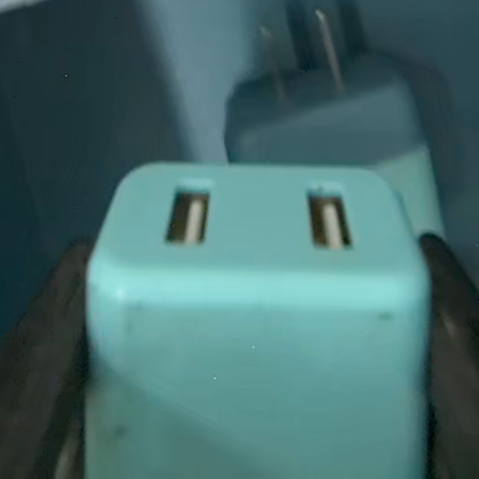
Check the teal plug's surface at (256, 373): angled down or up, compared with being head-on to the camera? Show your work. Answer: Normal (right, down, forward): (-0.01, 0.54, -0.84)
Result: Down.
